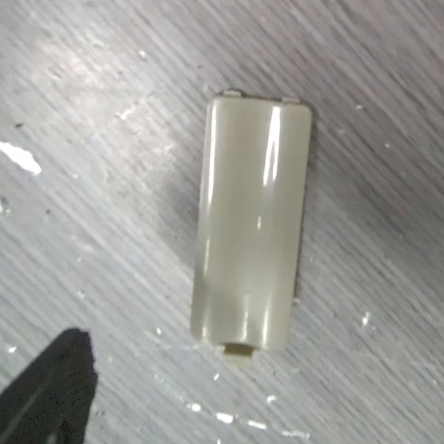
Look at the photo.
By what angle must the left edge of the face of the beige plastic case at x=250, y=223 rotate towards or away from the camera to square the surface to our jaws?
turn it towards the camera by 1°
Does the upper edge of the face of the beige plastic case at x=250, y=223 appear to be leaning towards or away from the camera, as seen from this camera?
towards the camera
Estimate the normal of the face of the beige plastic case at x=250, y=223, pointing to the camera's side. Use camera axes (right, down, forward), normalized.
x=-0.14, y=0.39, z=-0.91
